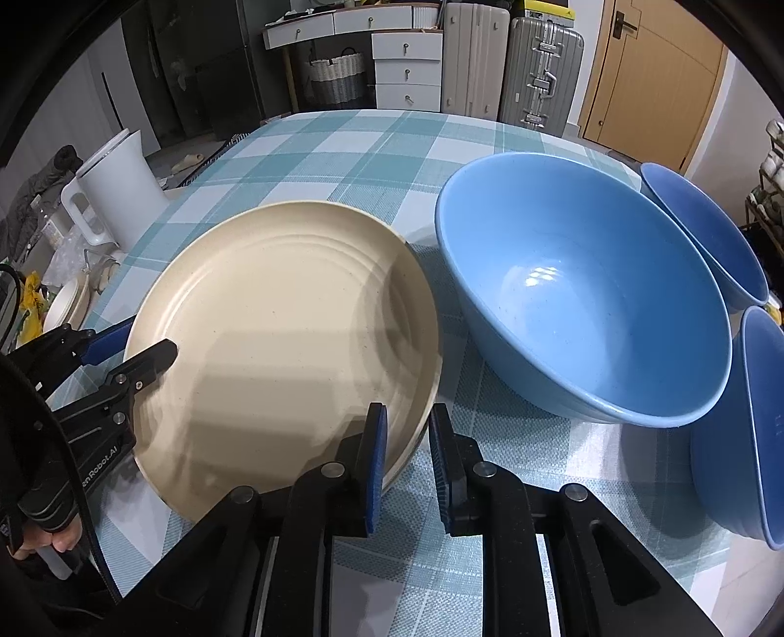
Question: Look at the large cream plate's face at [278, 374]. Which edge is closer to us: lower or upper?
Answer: the lower edge

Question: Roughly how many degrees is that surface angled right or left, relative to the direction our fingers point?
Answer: 3° left

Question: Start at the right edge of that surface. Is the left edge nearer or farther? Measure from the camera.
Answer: farther

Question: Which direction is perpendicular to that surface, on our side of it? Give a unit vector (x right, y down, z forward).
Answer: (-0.08, -0.50, -0.86)

